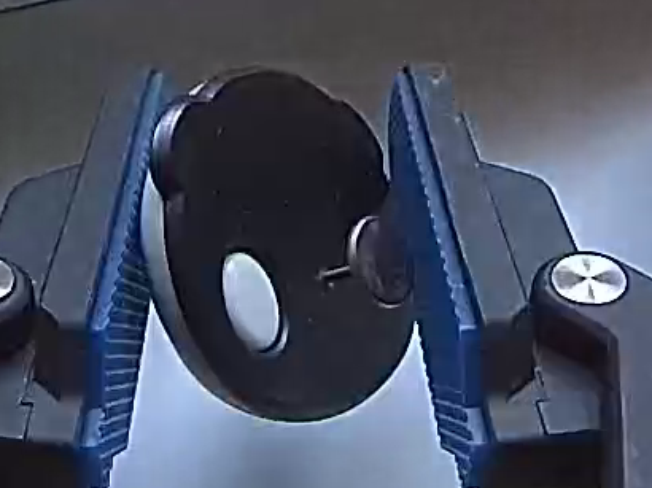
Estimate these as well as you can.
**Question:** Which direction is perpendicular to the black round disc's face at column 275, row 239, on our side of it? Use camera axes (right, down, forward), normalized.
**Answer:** [0.65, -0.06, -0.76]

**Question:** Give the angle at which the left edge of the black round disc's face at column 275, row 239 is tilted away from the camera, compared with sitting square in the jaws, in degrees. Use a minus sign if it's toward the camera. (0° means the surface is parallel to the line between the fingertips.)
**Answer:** -37

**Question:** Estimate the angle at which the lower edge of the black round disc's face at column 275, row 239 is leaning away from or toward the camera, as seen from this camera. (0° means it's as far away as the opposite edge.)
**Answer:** Toward the camera by 4°.

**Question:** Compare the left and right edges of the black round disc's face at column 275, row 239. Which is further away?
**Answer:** The right edge.

